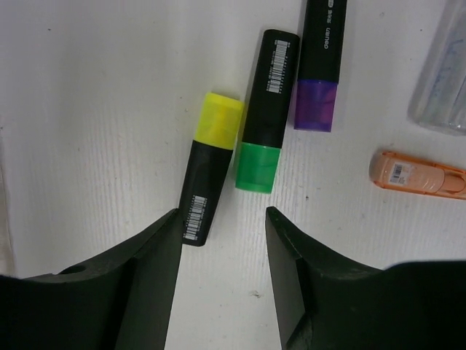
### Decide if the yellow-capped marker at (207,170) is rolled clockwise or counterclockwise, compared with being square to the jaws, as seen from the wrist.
CW

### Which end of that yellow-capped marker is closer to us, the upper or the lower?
upper

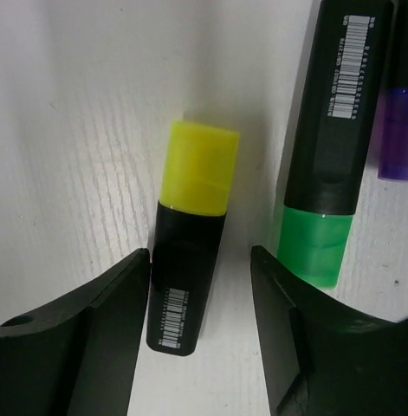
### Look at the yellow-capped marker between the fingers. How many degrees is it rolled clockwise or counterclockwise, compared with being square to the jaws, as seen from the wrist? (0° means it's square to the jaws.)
CW by 11 deg

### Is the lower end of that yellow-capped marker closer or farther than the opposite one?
farther

